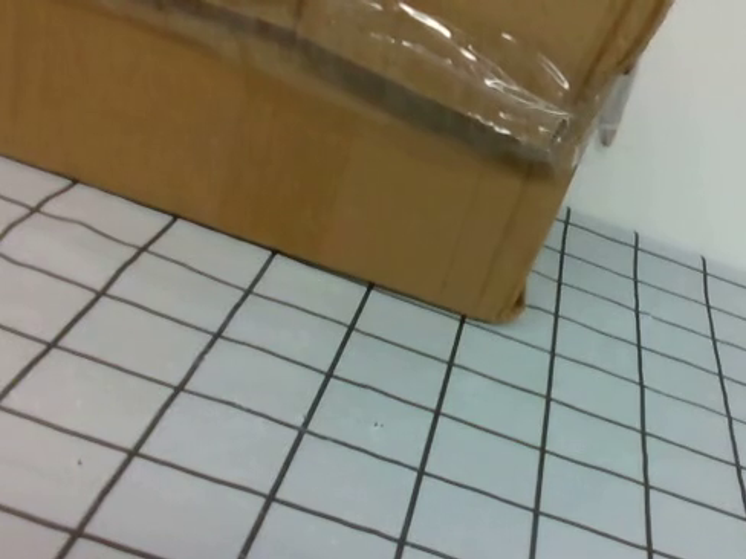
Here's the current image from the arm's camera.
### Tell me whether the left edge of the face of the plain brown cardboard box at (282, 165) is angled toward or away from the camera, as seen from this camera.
away

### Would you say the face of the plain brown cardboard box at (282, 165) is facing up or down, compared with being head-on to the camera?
down

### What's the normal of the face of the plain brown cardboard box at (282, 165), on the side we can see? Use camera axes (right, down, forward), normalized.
(-0.19, 0.55, -0.81)

